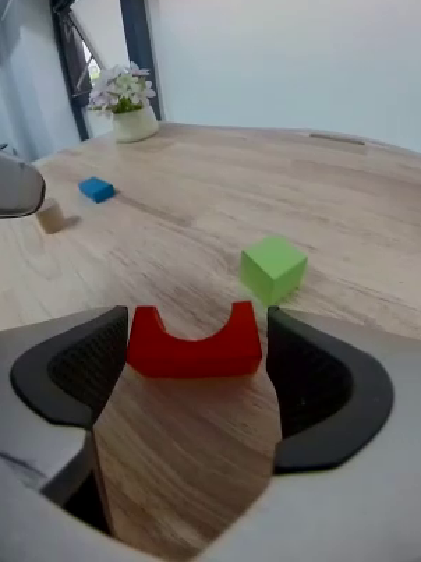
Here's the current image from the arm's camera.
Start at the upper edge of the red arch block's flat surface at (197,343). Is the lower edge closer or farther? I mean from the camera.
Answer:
Closer
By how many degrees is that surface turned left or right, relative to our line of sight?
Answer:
Left by 7 degrees
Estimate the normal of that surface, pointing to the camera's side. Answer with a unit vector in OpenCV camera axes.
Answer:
x=-0.08, y=-0.56, z=-0.82
